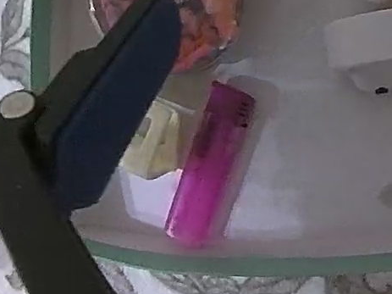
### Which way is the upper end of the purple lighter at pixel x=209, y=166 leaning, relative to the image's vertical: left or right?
Right.

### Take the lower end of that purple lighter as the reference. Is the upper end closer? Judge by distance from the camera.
Yes.

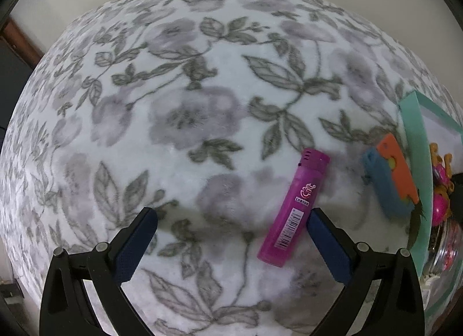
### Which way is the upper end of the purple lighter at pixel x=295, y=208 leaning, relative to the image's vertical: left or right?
Right.

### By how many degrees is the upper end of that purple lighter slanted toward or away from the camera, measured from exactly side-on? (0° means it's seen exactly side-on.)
4 degrees away from the camera.

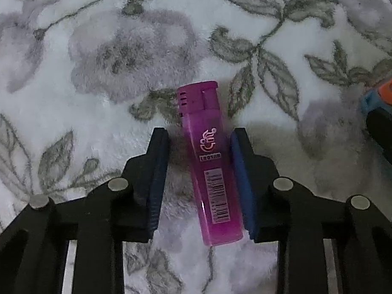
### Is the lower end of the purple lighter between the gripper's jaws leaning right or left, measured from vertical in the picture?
Right.

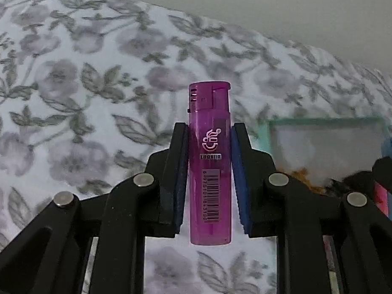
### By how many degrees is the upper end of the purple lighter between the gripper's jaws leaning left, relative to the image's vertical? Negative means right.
2

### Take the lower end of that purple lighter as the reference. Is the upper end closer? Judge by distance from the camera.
Yes.

